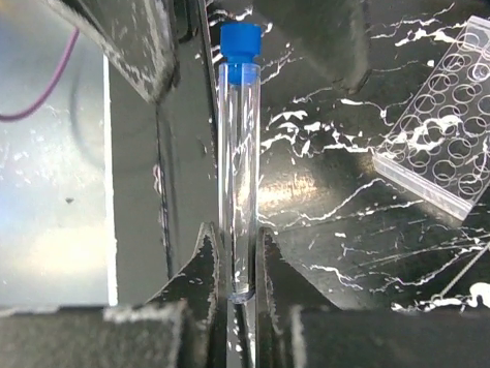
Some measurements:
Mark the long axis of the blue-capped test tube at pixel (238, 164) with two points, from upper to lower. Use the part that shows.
(237, 23) and (240, 302)

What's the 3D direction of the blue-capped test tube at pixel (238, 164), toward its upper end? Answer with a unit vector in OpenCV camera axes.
[-0.01, -1.00, -0.09]

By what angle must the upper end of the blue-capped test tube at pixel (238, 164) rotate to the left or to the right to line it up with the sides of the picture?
turn it 1° right

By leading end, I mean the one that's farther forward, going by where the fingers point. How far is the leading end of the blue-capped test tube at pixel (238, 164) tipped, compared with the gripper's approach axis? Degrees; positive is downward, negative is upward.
-45

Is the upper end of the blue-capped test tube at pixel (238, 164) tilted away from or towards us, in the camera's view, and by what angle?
3° towards

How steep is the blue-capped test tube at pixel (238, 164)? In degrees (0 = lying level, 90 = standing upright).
21°

